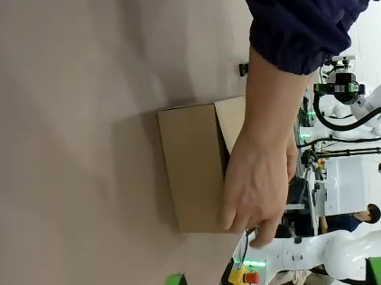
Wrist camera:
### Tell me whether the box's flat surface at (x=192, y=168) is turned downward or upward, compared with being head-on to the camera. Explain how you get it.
Normal (right, down, forward): (-0.42, 0.26, -0.87)
Result: down

